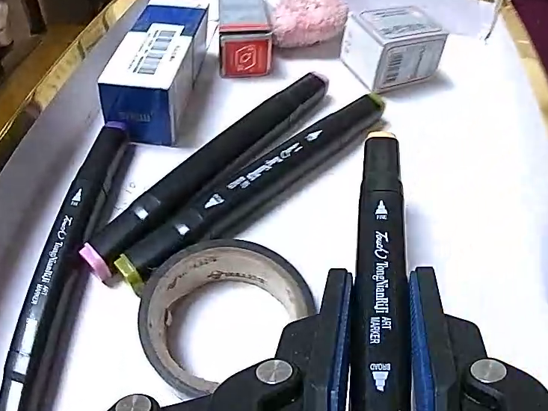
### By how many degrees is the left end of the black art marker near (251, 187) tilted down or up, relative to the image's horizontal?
down by 33 degrees

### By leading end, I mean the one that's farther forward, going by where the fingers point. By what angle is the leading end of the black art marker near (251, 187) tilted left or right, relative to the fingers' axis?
right by 41 degrees

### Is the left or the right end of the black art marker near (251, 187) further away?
right

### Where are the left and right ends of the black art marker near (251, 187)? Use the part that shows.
(120, 274) and (384, 103)

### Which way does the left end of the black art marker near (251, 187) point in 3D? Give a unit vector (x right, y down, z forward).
(-0.74, 0.51, -0.44)

